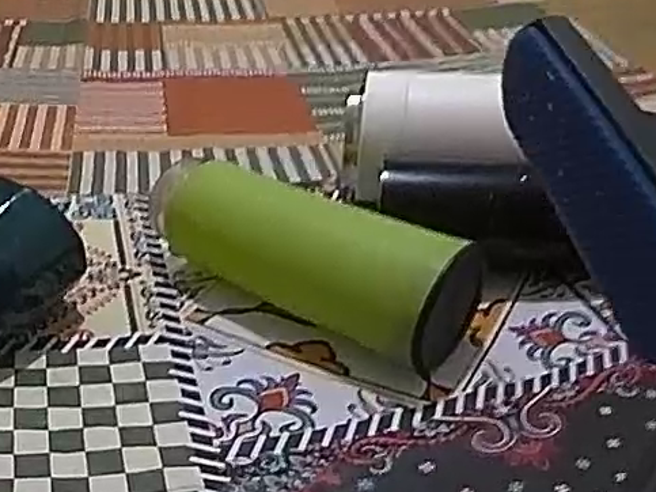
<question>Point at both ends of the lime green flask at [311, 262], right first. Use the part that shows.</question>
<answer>[470, 323] and [155, 190]</answer>
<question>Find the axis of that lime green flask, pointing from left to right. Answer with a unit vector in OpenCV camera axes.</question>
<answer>(0.79, 0.35, -0.51)</answer>
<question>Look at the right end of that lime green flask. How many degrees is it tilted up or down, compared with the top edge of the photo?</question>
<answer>23 deg down</answer>
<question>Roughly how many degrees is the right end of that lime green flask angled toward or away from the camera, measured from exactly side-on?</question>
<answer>32 deg toward</answer>
